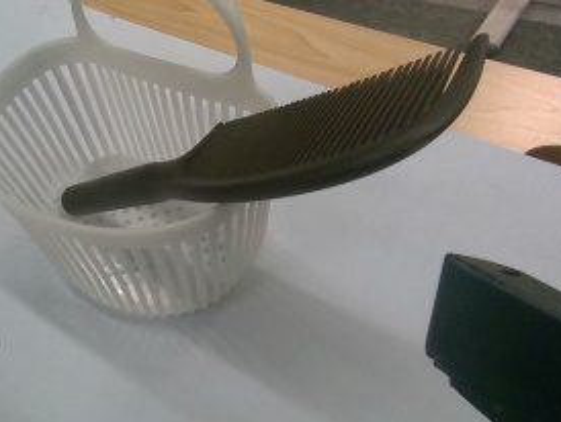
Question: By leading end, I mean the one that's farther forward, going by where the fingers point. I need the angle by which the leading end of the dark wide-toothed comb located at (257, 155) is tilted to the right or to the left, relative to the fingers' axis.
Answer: left by 41°

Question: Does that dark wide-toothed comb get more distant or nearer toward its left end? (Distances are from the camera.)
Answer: more distant

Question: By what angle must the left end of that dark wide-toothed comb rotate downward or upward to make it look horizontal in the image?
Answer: turn it up by 15°

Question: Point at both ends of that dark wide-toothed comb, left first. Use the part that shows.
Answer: (63, 207) and (497, 91)

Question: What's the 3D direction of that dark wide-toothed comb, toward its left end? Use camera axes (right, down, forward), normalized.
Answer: (-0.80, 0.11, 0.59)

